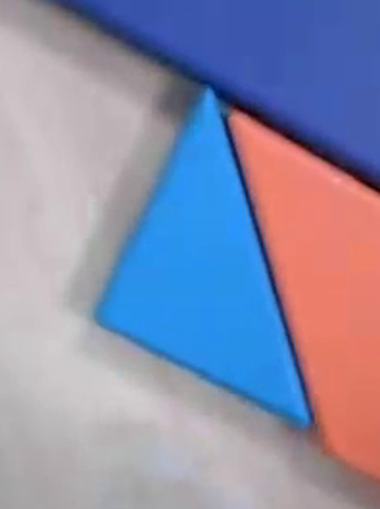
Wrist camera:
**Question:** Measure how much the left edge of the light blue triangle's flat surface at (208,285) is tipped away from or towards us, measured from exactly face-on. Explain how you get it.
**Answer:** Normal (right, down, forward): x=-0.07, y=0.15, z=-0.99
Result: Away by 3°

